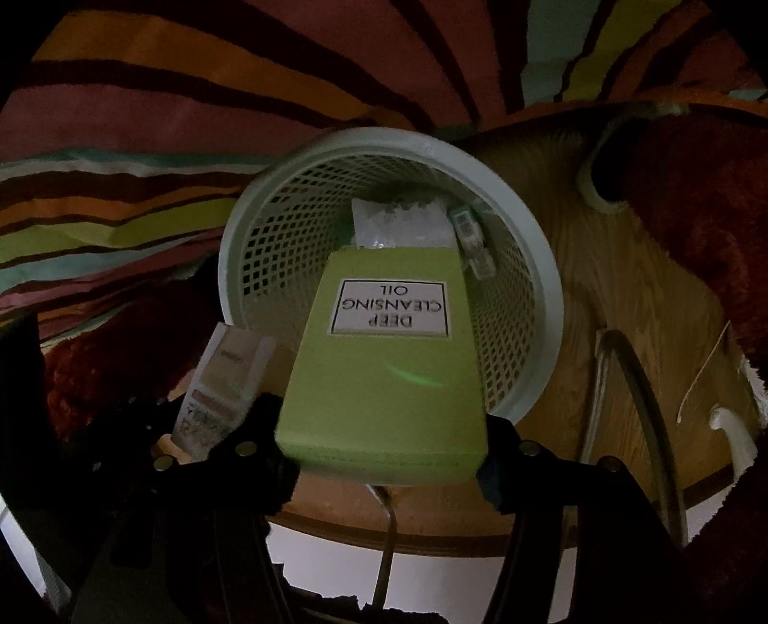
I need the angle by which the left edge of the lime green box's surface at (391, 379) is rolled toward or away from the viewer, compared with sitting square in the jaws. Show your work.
Normal (right, down, forward): (-0.01, -0.66, -0.75)
Line between the fingertips: (1.00, 0.00, -0.01)
Result: 0°
